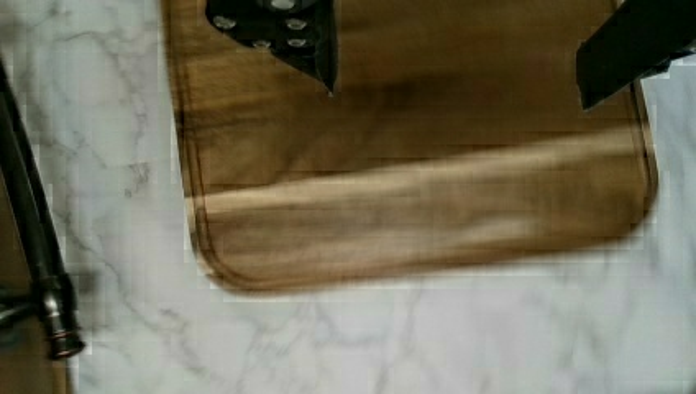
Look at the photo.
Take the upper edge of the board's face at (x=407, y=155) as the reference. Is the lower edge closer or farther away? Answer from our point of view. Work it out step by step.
Normal (right, down, forward): [-0.02, -0.07, -1.00]
Result: Closer
